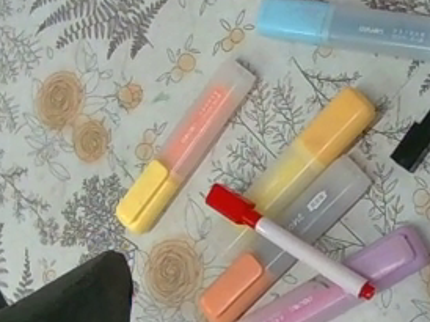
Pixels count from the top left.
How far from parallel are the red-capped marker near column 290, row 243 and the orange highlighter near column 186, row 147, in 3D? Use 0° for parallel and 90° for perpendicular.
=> 84 deg.
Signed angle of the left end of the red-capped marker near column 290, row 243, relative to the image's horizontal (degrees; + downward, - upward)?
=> -33
